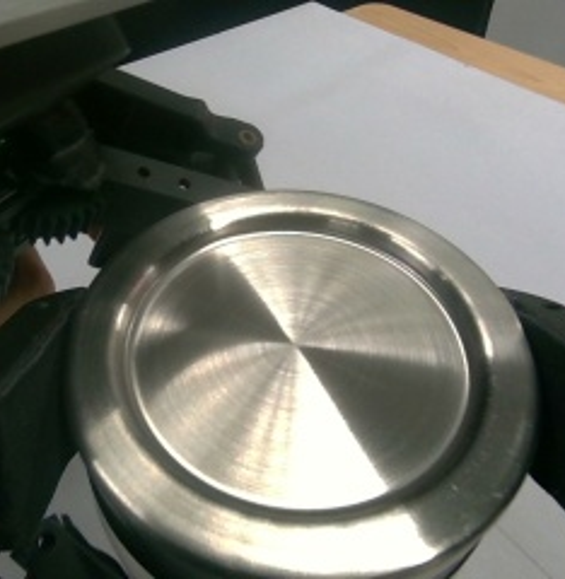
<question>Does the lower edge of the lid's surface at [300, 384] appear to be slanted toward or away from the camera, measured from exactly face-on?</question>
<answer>toward the camera</answer>
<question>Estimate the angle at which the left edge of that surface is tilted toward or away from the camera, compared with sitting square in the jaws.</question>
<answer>toward the camera by 1°</answer>
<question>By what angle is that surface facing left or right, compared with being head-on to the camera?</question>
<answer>right by 8°</answer>
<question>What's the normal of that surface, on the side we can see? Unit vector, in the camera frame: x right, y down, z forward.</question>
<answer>[0.10, -0.62, -0.78]</answer>
